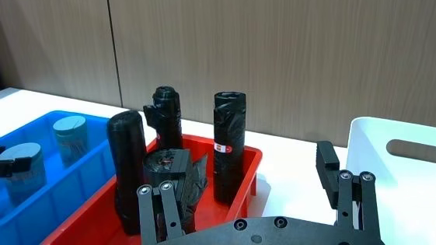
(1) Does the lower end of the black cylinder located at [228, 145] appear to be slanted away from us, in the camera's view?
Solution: yes
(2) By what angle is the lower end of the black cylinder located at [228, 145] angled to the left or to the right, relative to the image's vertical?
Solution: to the left by 1 deg
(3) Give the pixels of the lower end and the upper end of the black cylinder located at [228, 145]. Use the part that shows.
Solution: [227, 204] and [230, 91]
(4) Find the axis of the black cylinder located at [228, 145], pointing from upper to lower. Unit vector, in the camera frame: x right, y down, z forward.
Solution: [-0.01, 0.93, 0.38]
